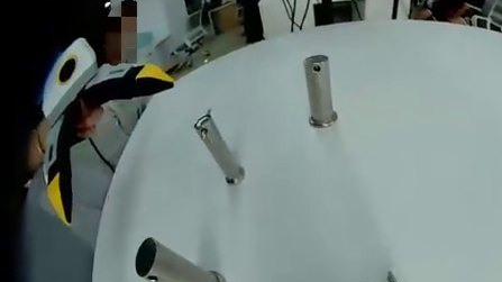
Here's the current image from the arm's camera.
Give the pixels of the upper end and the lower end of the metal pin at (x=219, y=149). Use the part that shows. (x=200, y=116) and (x=240, y=182)
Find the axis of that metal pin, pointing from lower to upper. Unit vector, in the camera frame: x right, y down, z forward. x=-0.36, y=-0.71, z=-0.61
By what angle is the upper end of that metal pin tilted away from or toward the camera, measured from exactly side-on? 36 deg toward
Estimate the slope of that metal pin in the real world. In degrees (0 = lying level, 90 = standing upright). 88 deg
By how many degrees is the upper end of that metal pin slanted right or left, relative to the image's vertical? 31 deg left
